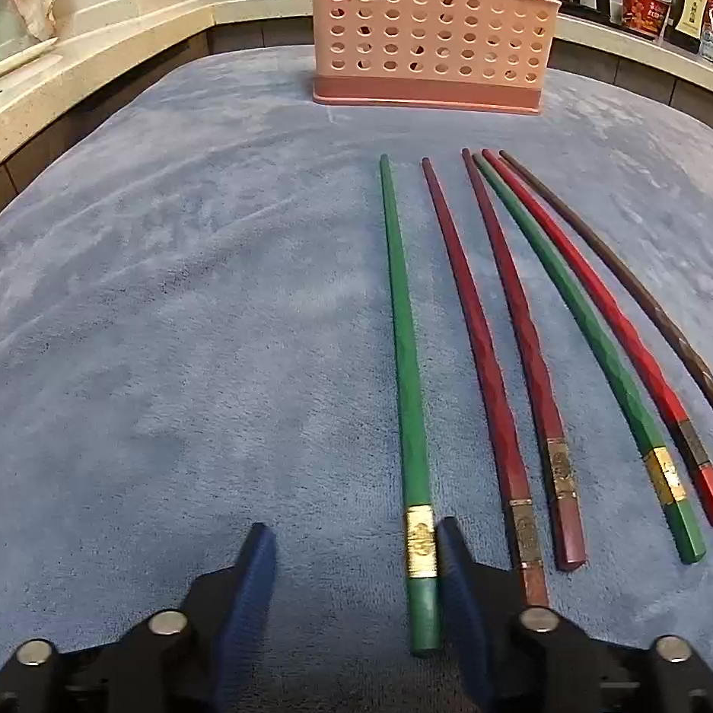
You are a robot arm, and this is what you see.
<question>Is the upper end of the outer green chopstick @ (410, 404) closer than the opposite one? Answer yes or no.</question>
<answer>No.</answer>
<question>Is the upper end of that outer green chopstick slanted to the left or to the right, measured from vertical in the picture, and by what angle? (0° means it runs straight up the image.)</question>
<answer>Left by 5°.</answer>
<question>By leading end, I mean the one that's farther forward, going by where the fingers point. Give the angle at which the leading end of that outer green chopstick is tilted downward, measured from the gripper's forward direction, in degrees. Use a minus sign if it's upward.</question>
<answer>-42</answer>
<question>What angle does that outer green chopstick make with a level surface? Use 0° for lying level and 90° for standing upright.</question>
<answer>0°.</answer>
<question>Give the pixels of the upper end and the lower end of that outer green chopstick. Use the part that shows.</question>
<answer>(383, 155) and (425, 653)</answer>
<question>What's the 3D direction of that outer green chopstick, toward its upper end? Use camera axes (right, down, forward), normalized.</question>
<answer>[-0.01, -0.77, 0.64]</answer>
